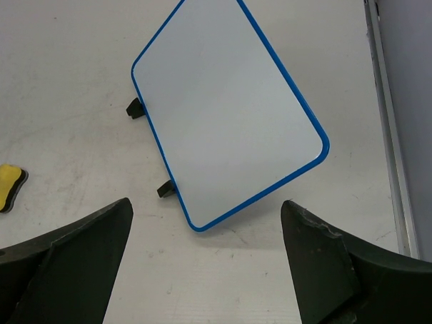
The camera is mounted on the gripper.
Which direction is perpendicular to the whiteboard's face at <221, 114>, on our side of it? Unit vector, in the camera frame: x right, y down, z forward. [-0.61, -0.04, -0.79]
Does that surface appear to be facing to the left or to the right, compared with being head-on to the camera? left
